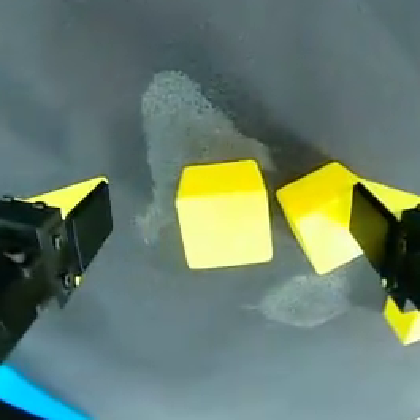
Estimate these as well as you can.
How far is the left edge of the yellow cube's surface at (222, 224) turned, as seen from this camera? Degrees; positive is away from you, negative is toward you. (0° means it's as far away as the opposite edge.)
-4
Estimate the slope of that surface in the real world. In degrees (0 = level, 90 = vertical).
2 deg
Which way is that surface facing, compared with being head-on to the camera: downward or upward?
Down
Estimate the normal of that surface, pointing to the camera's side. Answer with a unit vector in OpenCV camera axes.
x=0.03, y=0.43, z=-0.90
